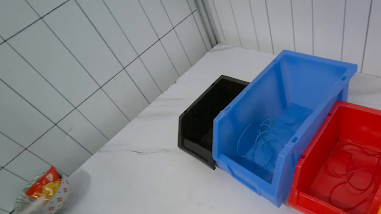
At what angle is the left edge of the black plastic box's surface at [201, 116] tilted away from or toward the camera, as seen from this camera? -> Toward by 37 degrees
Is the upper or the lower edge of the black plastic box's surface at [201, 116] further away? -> Lower
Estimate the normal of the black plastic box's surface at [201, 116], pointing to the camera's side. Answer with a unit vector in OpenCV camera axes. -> x=0.55, y=0.19, z=-0.81
